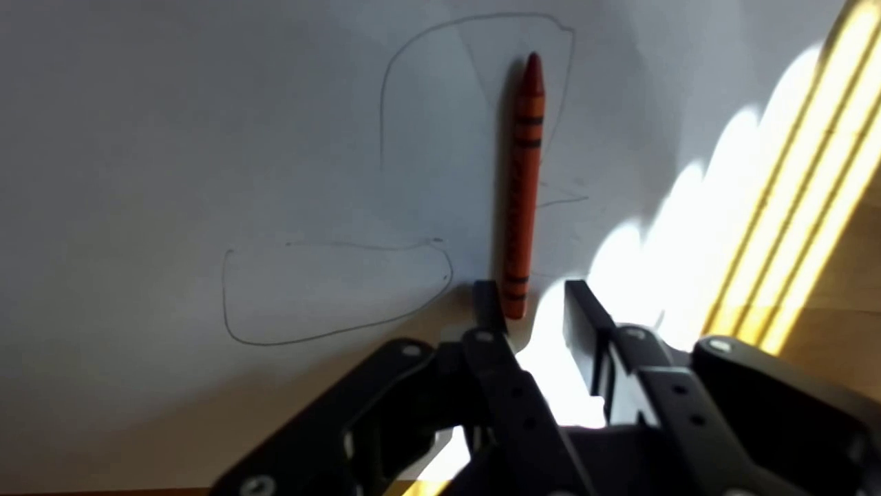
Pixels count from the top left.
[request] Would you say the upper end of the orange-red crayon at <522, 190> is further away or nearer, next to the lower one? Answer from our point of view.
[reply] nearer
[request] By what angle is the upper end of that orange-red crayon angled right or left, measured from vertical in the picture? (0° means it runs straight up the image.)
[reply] 5° right
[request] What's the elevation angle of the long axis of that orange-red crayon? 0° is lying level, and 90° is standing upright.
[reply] 1°
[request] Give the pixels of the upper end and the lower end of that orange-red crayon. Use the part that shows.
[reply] <534, 52> and <511, 318>
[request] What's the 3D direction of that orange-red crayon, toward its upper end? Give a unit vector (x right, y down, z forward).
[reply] (0.01, -0.90, -0.44)
